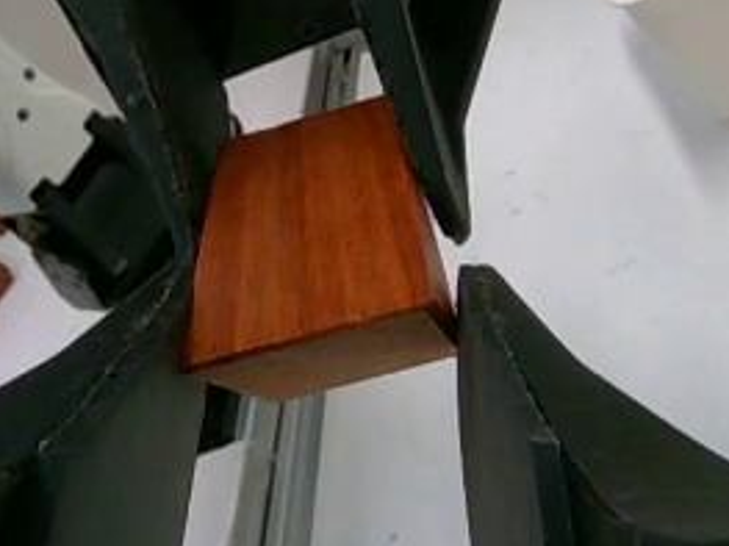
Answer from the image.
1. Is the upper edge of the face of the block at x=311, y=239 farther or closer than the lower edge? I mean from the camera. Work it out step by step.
Normal (right, down, forward): (-0.22, -0.75, -0.63)
Result: Farther.
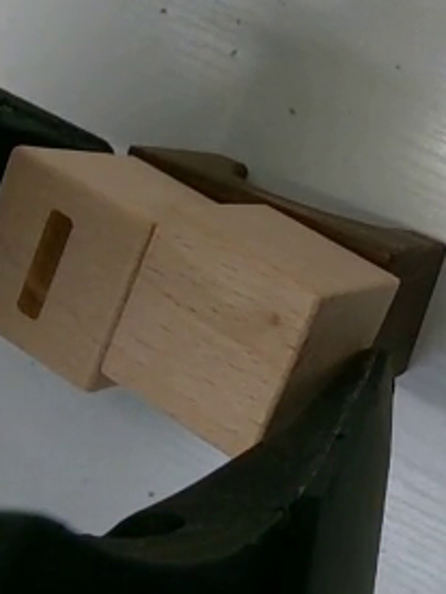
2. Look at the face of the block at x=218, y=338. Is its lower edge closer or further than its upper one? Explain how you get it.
Normal (right, down, forward): (-0.56, 0.08, -0.82)
Result: Further.
